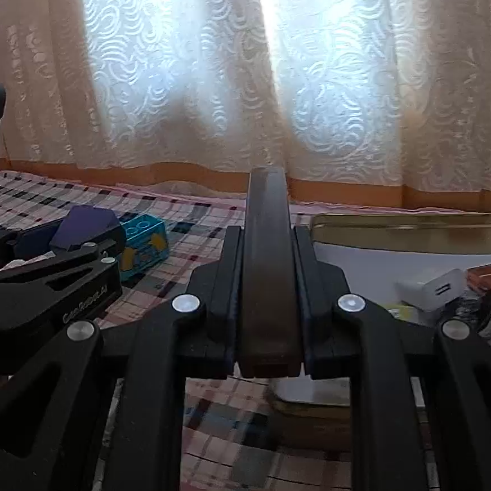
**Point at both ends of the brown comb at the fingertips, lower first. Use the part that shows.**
<268, 378> and <269, 166>

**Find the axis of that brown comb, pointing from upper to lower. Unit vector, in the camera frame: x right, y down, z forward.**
(-0.06, 0.69, -0.72)

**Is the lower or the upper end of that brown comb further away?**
Upper

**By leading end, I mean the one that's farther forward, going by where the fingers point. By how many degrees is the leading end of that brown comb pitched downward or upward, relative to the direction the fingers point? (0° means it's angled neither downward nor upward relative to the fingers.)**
Up by 13 degrees

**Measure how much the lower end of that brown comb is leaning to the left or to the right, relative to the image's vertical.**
0 degrees

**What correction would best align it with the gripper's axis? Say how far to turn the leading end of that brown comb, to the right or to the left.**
Turn it left by 1 degree

